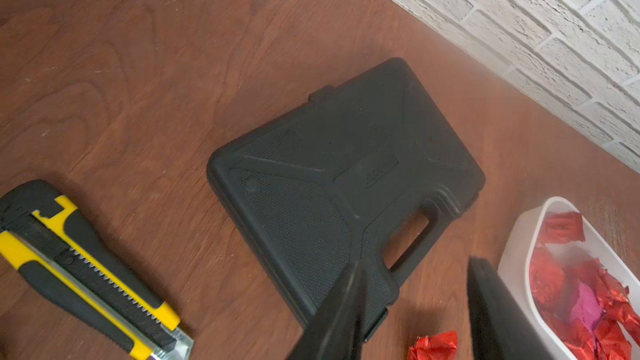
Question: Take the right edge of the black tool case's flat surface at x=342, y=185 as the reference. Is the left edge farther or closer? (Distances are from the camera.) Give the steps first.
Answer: Normal (right, down, forward): [0.21, -0.22, -0.95]
Result: closer

